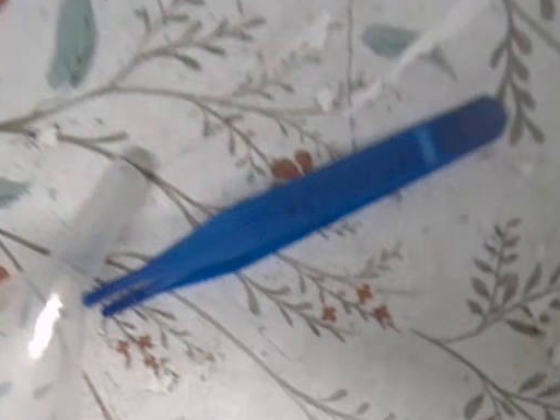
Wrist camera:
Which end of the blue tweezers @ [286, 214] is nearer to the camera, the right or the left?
Left
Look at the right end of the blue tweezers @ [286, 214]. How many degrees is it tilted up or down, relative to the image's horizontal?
Up by 26 degrees
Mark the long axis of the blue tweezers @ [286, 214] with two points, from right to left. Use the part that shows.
[503, 108] and [88, 310]
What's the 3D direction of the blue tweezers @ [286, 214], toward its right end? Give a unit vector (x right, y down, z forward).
[0.90, -0.40, 0.18]
